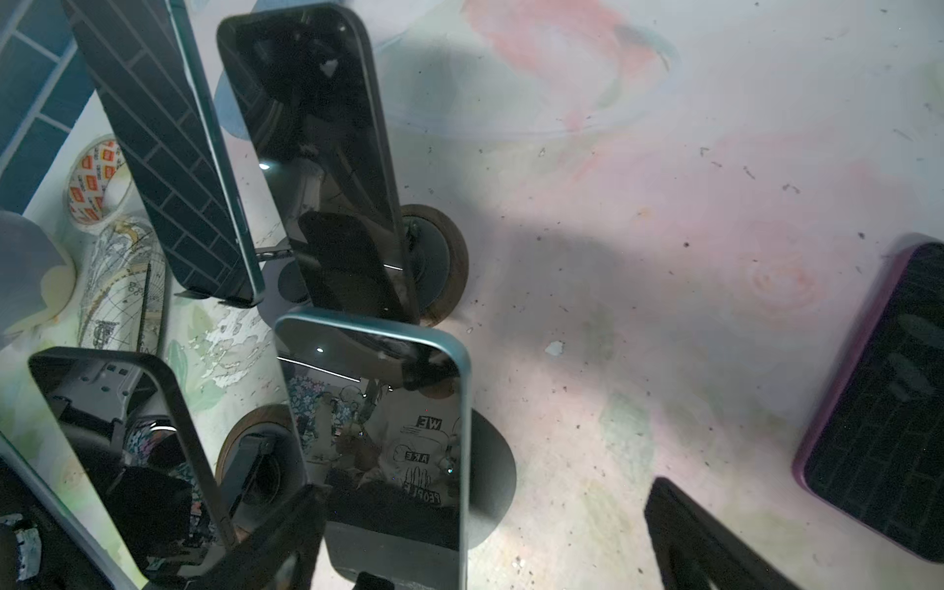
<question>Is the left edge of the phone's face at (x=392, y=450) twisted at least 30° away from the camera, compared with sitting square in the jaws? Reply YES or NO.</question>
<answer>NO</answer>
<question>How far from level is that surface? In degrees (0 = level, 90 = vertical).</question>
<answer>33°</answer>
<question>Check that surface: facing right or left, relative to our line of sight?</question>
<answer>left</answer>
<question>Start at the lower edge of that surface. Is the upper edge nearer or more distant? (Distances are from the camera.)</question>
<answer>nearer</answer>
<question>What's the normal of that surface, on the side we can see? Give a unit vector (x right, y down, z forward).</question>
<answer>[-0.26, 0.36, -0.90]</answer>
